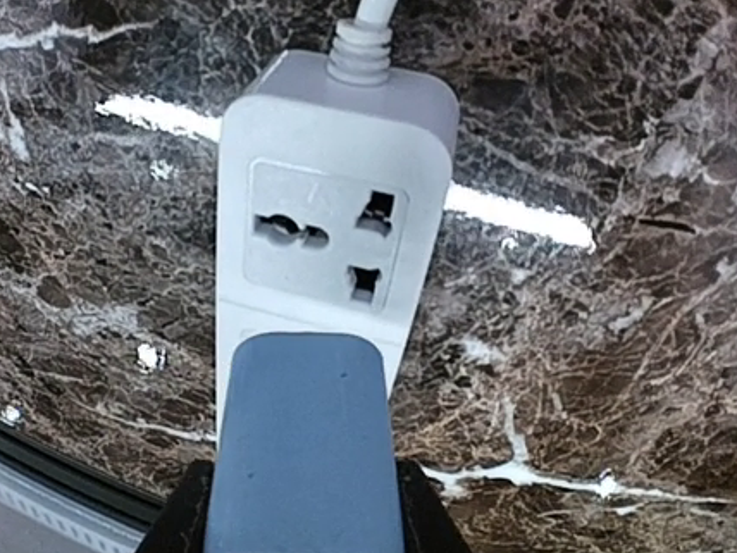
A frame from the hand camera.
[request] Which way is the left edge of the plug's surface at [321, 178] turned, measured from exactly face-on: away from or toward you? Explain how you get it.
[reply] Normal (right, down, forward): x=-0.17, y=0.60, z=-0.78
Result: Away.
